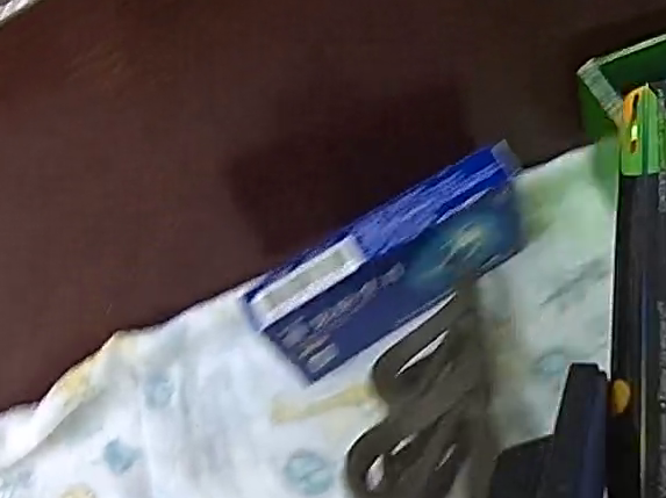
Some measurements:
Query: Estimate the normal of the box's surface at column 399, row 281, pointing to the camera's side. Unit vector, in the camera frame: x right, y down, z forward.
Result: x=0.39, y=0.70, z=-0.60
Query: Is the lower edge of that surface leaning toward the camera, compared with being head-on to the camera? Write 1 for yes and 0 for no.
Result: 0
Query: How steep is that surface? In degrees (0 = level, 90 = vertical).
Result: 85°.
